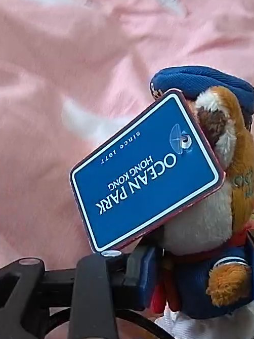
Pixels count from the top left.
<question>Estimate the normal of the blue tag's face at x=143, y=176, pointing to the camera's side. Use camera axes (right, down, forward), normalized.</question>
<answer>x=-0.56, y=-0.19, z=-0.81</answer>
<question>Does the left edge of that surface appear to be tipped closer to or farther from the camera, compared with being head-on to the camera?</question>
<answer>farther</answer>
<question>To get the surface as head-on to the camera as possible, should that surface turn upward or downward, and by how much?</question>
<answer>turn it 12 degrees down</answer>
